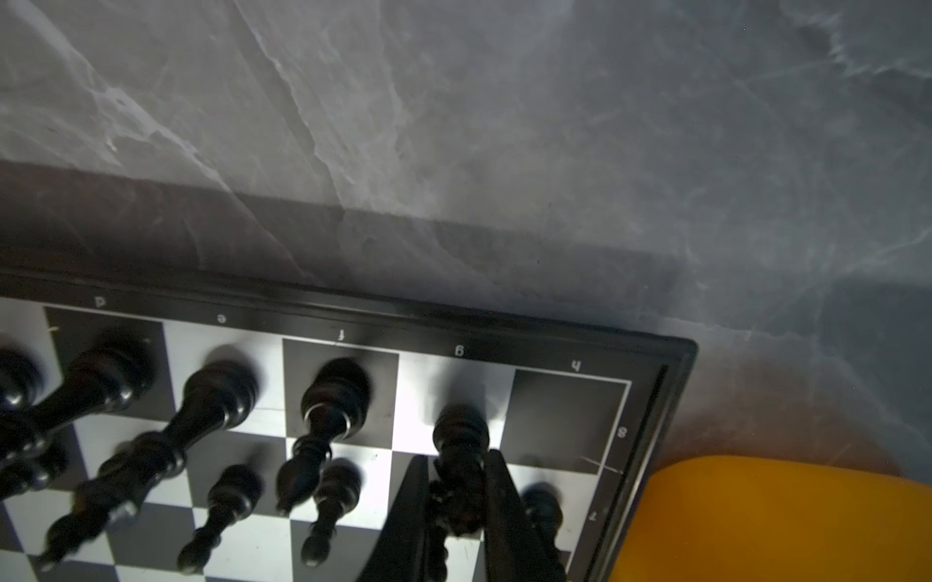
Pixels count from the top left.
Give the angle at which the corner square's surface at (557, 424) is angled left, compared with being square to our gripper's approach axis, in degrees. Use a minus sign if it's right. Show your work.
Normal (right, down, forward): (0.01, 0.35, -0.94)
Fingers: (-0.04, -0.47, 0.88)
Result: 2
